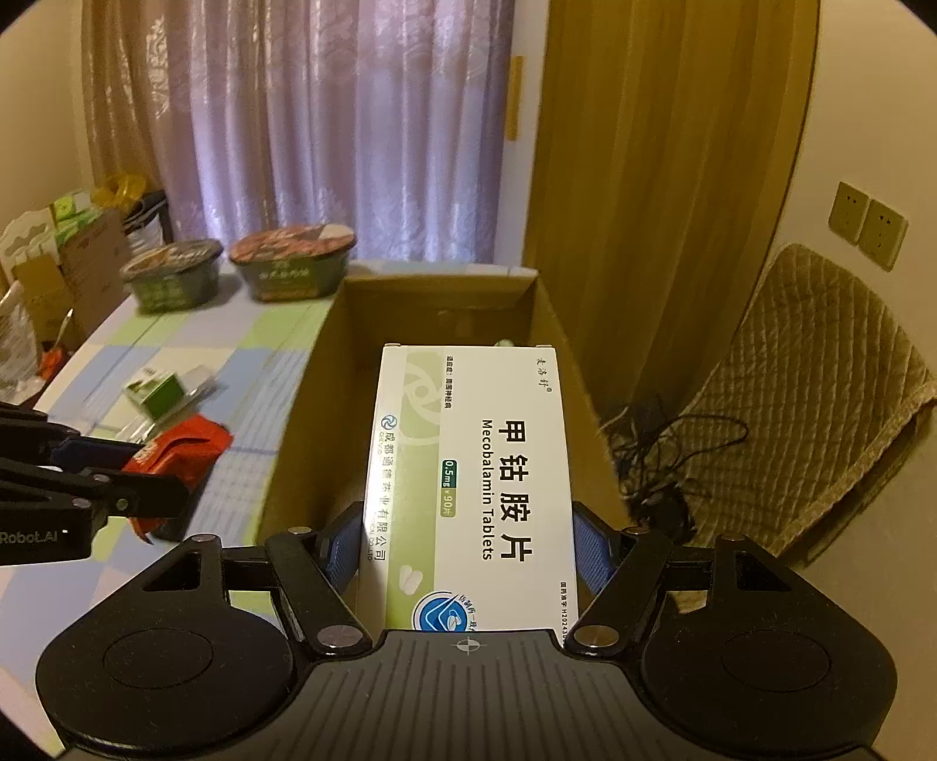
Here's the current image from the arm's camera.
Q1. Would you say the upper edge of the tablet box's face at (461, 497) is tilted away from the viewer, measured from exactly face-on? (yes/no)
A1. Yes

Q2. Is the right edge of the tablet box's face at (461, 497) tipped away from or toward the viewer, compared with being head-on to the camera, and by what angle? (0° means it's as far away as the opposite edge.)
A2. 0 deg

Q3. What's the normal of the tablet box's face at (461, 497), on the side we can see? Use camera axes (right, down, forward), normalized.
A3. [0.02, -0.56, -0.83]

